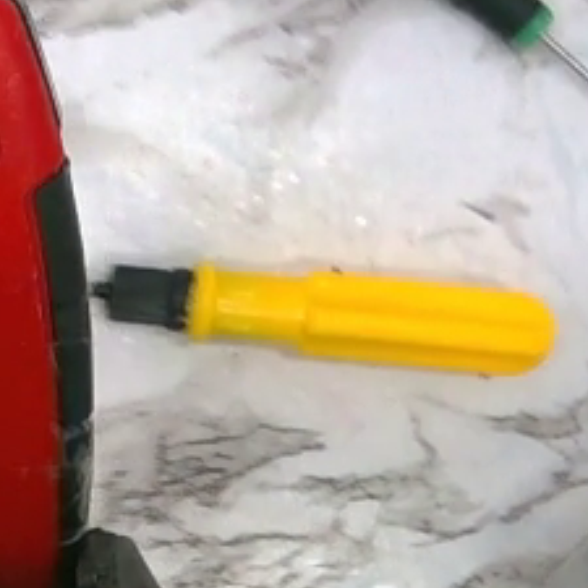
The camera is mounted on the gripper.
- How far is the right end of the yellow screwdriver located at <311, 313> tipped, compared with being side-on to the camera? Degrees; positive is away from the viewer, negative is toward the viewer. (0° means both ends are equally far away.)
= 14
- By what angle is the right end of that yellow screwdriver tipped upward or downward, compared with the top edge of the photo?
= 6 deg downward.
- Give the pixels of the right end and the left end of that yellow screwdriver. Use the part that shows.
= <553, 340> and <92, 289>
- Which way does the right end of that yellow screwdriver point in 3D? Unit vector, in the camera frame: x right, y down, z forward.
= x=0.97, y=0.12, z=0.21
